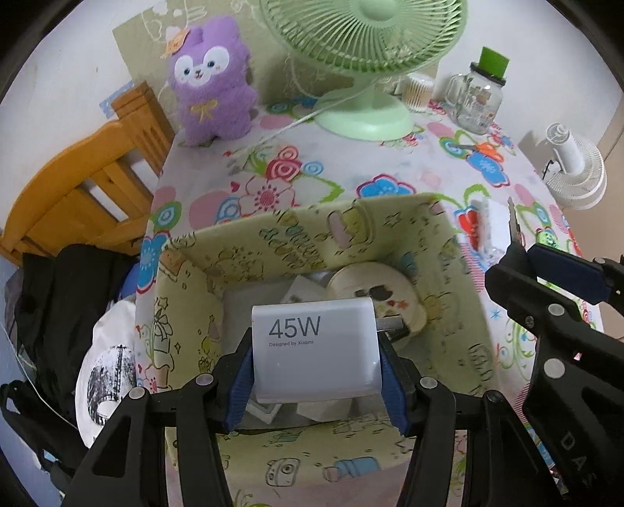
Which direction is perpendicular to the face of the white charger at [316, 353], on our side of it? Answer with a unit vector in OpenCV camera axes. x=-0.01, y=-0.41, z=-0.91
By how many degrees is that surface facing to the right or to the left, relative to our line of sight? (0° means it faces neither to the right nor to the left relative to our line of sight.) right by 1 degree
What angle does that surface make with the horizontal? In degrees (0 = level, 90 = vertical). 4 degrees
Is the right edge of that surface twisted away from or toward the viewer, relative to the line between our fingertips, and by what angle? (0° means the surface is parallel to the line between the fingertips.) toward by 1 degree
